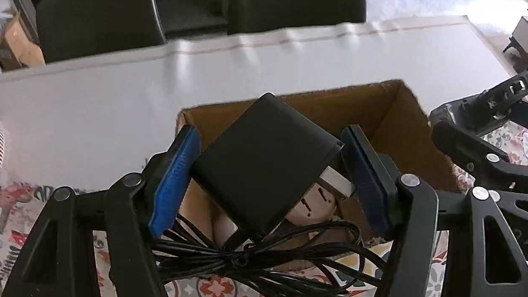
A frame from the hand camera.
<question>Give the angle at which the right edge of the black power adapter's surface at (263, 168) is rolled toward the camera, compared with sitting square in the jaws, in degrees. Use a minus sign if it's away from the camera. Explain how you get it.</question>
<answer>Normal (right, down, forward): (-0.06, -0.31, -0.95)
Line between the fingertips: (1.00, 0.01, -0.01)
Result: 3</answer>
